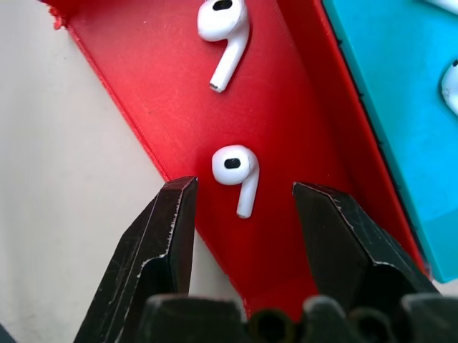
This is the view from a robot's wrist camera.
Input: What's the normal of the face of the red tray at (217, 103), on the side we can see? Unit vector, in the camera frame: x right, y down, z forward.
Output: (-0.06, 0.19, -0.98)
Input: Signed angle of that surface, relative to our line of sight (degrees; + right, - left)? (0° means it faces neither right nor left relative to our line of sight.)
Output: -6
